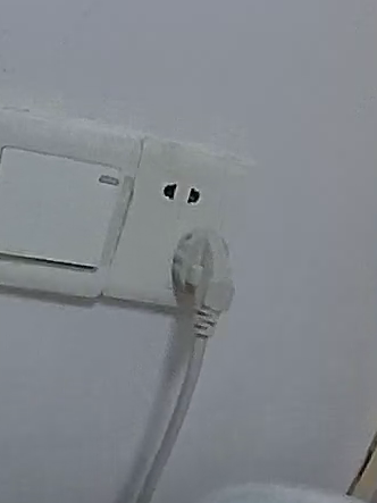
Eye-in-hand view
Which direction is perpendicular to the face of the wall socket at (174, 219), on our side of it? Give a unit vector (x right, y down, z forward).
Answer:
(0.58, 0.35, -0.73)
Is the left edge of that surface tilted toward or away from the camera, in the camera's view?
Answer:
Toward.
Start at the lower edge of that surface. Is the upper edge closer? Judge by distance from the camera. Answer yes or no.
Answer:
Yes.
